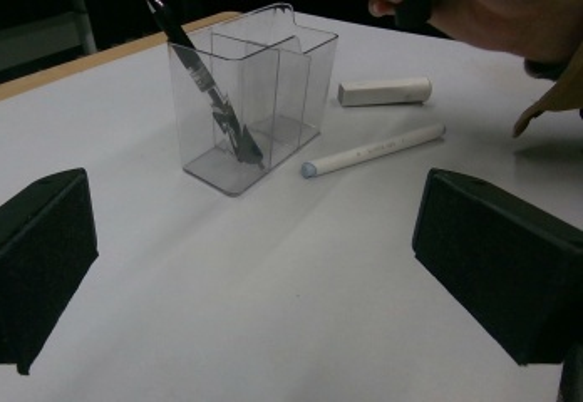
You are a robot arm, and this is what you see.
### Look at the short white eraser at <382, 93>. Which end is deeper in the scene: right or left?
Right

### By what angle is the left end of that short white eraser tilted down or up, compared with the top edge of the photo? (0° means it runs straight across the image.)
Down by 3 degrees

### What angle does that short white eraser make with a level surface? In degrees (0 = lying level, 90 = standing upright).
2 degrees

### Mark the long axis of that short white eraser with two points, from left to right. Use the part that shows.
<337, 95> and <431, 90>

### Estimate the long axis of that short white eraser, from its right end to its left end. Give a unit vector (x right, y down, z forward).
(-0.98, 0.06, -0.17)

